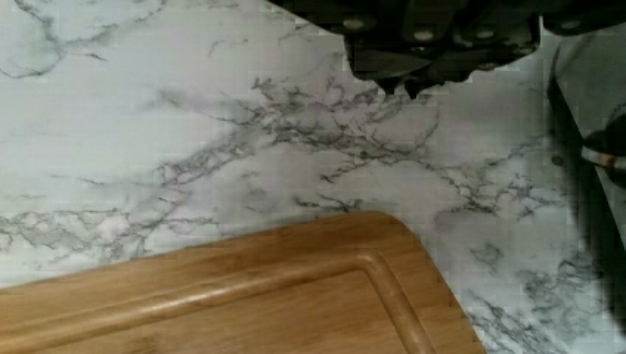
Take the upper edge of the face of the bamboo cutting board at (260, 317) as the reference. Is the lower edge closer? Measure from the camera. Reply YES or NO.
YES

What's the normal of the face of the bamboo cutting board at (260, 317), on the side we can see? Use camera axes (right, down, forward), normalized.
[0.04, -0.45, -0.89]

